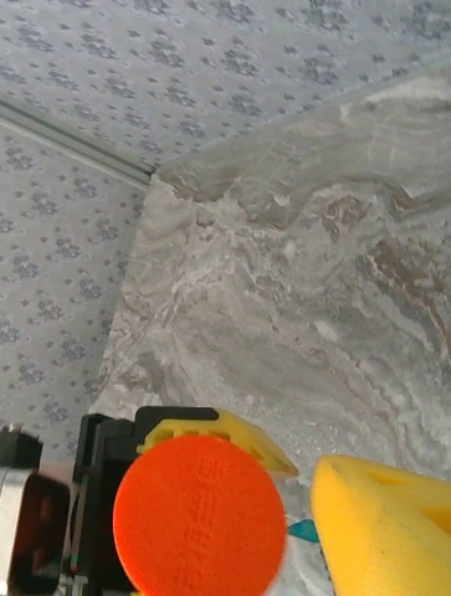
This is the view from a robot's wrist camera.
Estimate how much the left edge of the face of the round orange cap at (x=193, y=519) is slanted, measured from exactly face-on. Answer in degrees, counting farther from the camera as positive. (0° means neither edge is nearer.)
-1

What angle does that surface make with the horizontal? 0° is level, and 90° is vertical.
51°.

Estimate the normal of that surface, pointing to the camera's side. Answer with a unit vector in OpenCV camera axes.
[0.07, -0.48, -0.88]

